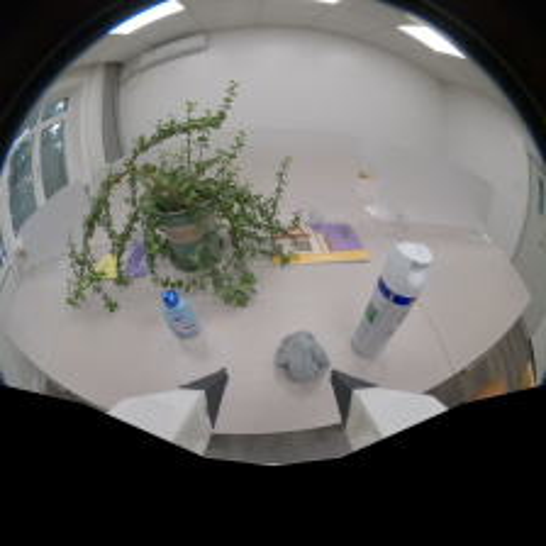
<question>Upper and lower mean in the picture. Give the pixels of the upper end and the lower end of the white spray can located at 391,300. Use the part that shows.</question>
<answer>417,242 and 359,355</answer>
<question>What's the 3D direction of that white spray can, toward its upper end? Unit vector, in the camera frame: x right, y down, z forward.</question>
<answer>[0.01, -0.77, -0.63]</answer>
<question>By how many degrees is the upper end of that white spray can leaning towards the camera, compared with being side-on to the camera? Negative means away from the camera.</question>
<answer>42</answer>
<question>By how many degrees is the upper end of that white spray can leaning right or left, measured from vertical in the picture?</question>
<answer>27 deg right</answer>
